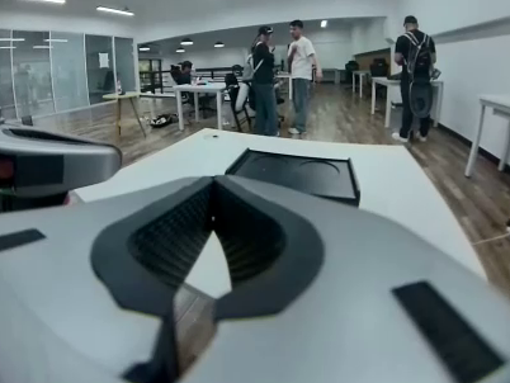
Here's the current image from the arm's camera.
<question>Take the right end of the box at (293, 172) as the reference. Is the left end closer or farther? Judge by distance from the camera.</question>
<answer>Farther.</answer>
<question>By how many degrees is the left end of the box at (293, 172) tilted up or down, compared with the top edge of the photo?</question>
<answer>11 degrees up.</answer>
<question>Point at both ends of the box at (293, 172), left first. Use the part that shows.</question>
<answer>(229, 157) and (363, 183)</answer>
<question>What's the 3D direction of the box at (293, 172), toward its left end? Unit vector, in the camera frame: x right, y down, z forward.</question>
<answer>(-0.90, -0.27, 0.34)</answer>
